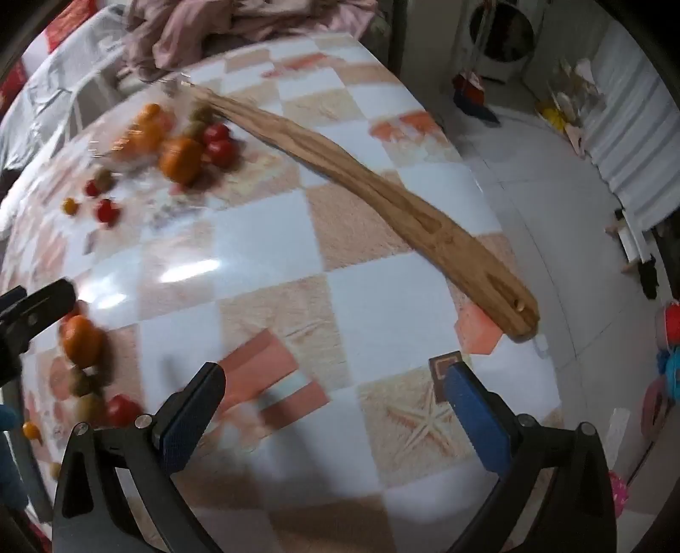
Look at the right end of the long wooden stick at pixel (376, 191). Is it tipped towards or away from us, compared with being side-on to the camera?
towards
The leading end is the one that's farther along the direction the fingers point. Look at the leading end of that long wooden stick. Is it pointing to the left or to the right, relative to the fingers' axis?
left
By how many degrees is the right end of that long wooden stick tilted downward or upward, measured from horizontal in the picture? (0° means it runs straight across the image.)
down by 35°
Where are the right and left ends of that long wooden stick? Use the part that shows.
(535, 333) and (188, 90)
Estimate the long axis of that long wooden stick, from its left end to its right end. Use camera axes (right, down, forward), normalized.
(0.71, 0.65, -0.29)
